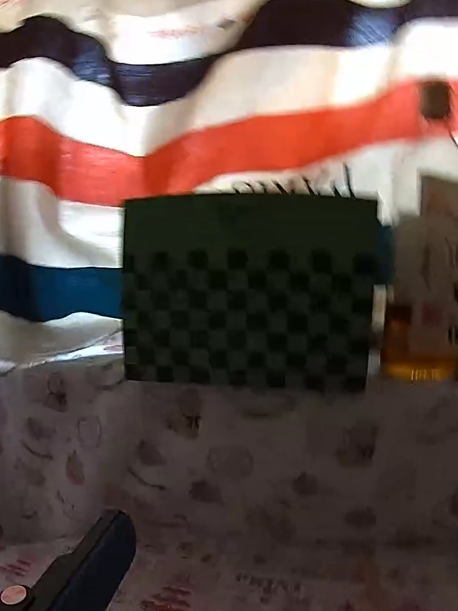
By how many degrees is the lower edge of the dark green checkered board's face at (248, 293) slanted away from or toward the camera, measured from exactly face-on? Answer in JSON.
{"direction": "away", "degrees": 3}

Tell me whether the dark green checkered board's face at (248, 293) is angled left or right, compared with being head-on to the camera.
Left.

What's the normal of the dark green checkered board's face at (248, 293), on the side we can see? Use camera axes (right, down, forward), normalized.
x=-0.23, y=0.09, z=-0.97

